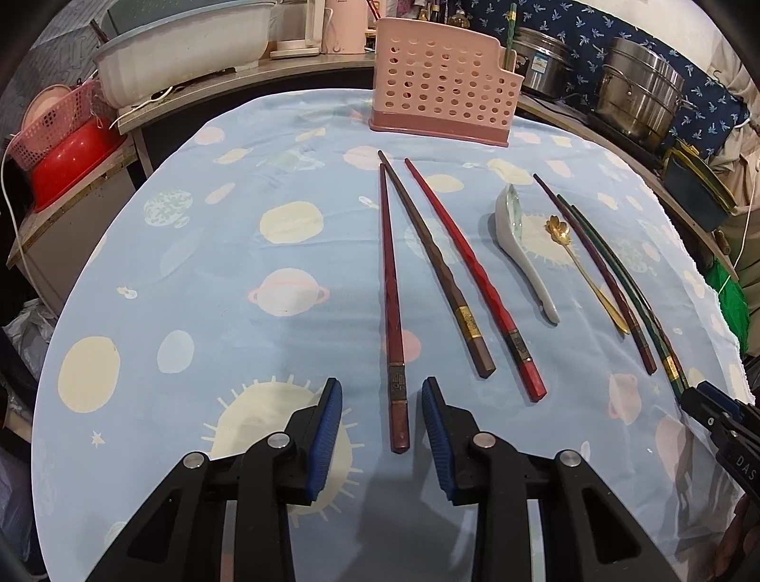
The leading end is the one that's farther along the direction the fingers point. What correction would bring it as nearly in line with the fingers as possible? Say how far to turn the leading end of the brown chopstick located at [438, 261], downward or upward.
turn it 40° down

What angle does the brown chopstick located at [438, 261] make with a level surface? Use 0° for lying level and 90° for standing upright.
1°

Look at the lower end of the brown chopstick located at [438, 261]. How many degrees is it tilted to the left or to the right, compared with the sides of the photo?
26° right

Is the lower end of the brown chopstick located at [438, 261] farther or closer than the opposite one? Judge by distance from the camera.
closer

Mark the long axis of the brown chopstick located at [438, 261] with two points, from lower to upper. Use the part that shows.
[488, 376] and [379, 150]

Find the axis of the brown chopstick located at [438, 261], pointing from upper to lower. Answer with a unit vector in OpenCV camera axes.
[0.22, 0.76, -0.61]

